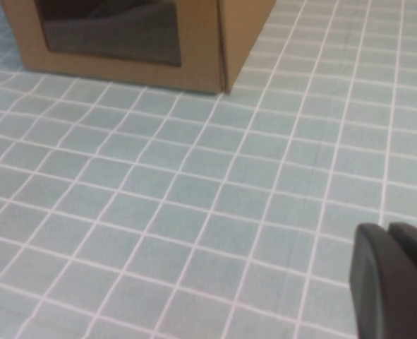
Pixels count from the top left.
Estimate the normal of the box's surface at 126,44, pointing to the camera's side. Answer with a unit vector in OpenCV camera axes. [-0.33, 0.67, -0.67]
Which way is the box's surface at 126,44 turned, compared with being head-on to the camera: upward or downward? down
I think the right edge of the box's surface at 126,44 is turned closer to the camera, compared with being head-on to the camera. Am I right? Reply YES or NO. YES
